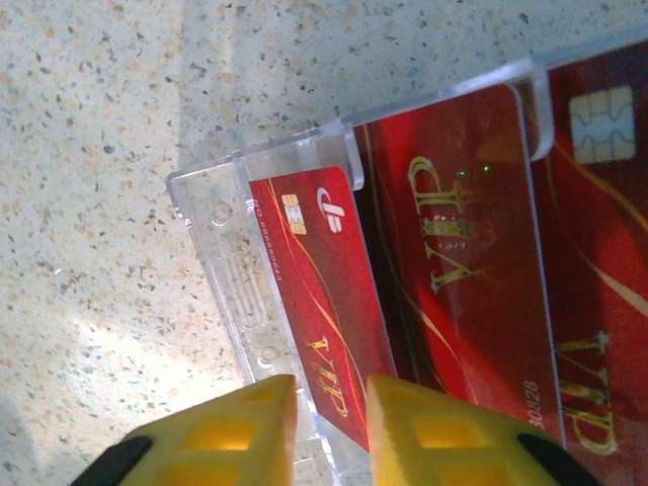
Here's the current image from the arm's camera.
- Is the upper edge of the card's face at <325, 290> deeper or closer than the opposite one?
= closer
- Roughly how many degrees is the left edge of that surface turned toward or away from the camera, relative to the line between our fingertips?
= away by 52 deg
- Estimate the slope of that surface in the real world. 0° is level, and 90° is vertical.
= 59 deg
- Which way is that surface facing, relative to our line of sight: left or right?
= left
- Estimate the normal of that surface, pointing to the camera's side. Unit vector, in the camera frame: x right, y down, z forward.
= (-0.79, 0.34, -0.51)
